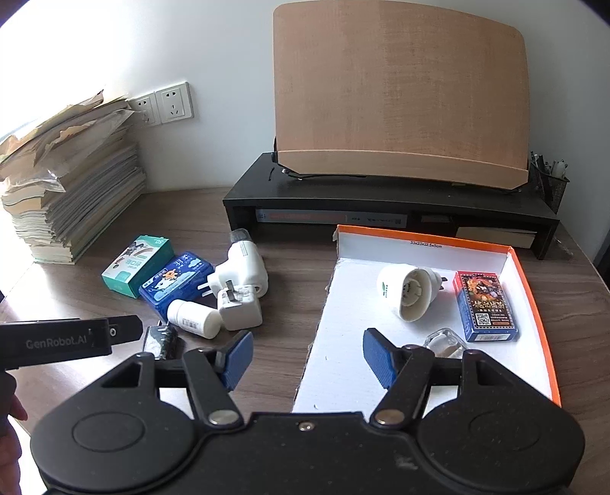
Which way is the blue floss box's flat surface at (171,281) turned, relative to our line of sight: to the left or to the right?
Left
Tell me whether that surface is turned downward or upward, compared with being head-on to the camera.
Up
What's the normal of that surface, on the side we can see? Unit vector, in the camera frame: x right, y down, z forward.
[-0.08, -0.79, -0.61]
